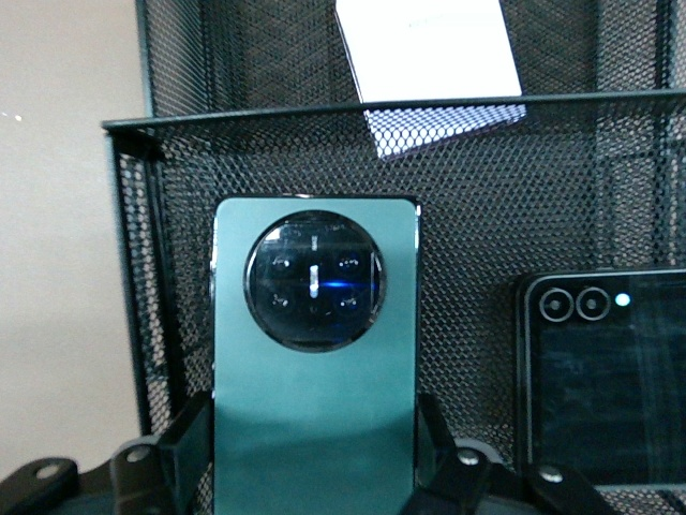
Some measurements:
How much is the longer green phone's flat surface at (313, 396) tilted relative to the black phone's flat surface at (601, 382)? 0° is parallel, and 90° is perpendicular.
3 degrees.
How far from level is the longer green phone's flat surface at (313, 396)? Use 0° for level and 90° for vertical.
4 degrees.
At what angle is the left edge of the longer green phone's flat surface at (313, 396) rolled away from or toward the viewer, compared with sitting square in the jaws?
0 degrees.
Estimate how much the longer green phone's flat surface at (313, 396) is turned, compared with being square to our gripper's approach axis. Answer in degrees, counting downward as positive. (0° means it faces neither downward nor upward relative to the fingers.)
-6
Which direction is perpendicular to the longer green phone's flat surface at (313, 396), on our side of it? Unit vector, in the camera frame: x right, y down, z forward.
[0.00, 0.01, -1.00]
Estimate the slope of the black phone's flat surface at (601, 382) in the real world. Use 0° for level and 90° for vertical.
1 degree.
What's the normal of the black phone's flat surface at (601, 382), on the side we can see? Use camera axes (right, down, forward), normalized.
[-0.02, 0.07, -1.00]
